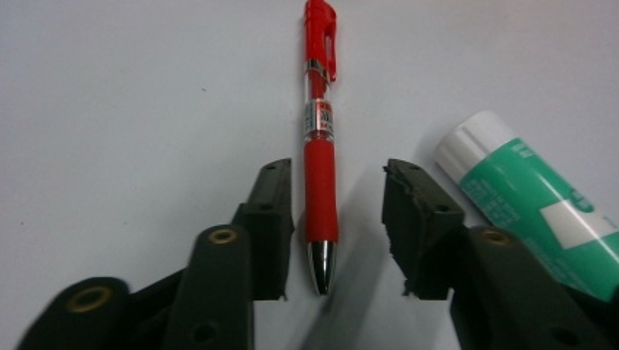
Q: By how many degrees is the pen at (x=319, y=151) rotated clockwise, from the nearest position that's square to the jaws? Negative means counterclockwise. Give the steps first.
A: Ends: upper (x=317, y=0); lower (x=321, y=293)
Axis, lower to upper (right, down, forward): (0.00, -0.90, 0.43)
Fingers: (0.00, -0.30, 0.95)
Result: 0
